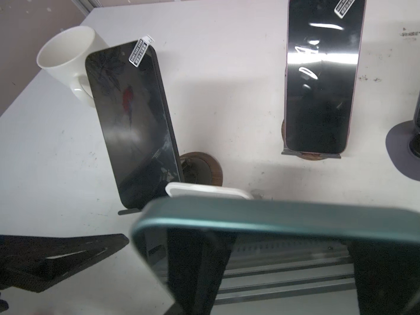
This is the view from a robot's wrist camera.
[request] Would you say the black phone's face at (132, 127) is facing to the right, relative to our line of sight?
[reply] No.
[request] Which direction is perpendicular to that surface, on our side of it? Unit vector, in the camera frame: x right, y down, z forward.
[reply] [-0.43, 0.07, -0.90]
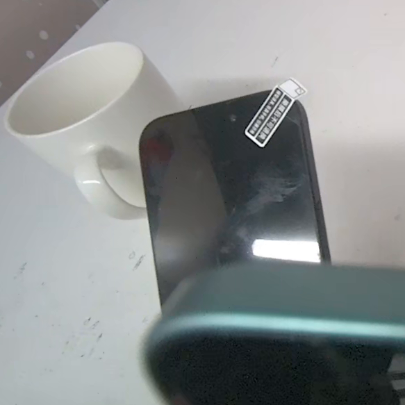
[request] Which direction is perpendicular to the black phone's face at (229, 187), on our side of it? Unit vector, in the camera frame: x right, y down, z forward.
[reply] [-0.60, -0.07, -0.80]
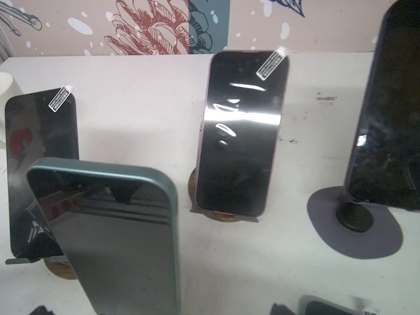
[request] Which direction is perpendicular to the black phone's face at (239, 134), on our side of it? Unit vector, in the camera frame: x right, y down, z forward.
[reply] [-0.04, 0.03, -1.00]
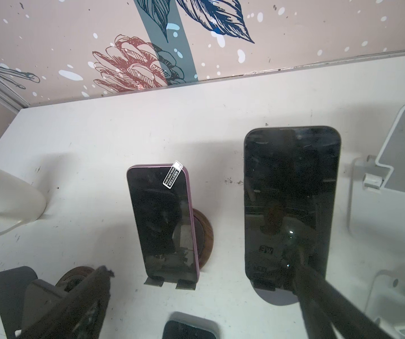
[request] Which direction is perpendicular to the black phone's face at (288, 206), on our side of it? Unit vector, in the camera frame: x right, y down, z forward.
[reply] [-0.34, 0.28, -0.90]
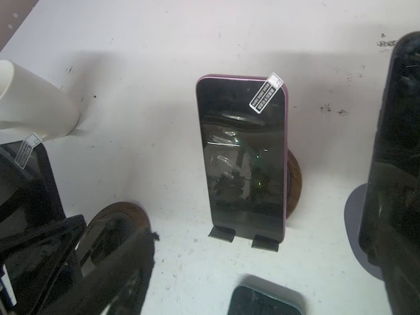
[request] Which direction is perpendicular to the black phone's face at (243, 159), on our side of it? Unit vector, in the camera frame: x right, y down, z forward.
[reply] [-0.45, 0.52, -0.73]
